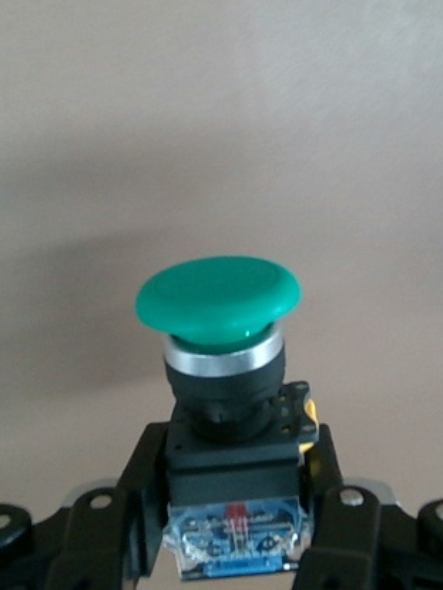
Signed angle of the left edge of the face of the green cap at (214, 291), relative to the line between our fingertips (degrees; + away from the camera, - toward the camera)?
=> 2
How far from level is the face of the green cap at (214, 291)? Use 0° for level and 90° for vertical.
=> 81°.
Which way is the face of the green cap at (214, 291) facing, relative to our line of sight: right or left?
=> Left.
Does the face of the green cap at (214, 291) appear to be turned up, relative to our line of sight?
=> Yes.
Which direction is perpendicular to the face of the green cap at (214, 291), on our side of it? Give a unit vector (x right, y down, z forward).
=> x=-0.09, y=-0.87, z=-0.48
